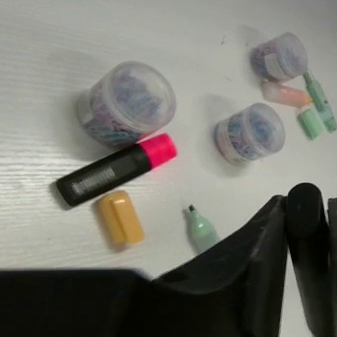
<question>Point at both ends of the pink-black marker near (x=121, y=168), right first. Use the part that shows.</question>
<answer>(x=173, y=142) and (x=62, y=196)</answer>
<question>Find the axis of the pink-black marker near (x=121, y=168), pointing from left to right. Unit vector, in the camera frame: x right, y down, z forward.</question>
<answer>[0.73, -0.41, 0.55]</answer>
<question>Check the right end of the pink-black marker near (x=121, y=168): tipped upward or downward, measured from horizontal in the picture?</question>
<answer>upward</answer>
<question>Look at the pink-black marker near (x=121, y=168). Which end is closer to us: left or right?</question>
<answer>the left end</answer>
